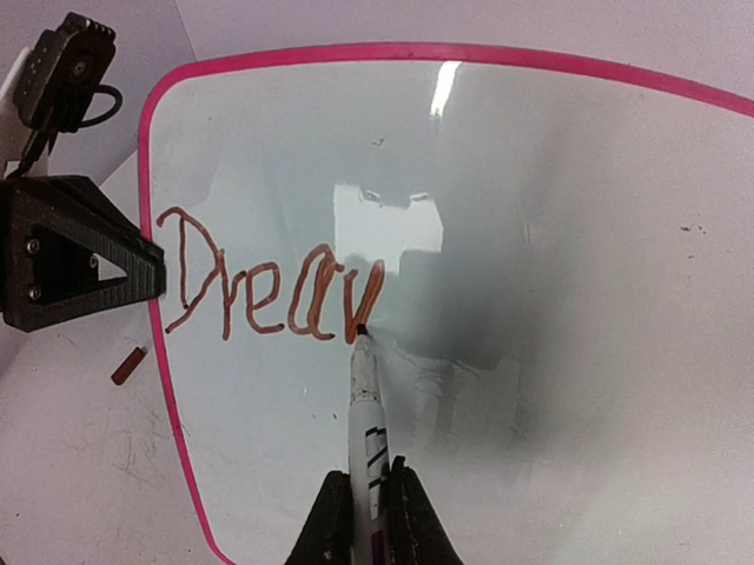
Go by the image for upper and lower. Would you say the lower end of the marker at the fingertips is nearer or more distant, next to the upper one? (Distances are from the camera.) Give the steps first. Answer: Ends: lower x=373, y=564; upper x=363, y=325
Axis, upper to lower (right, down, forward): x=0.05, y=0.45, z=-0.89
Result: Nearer.
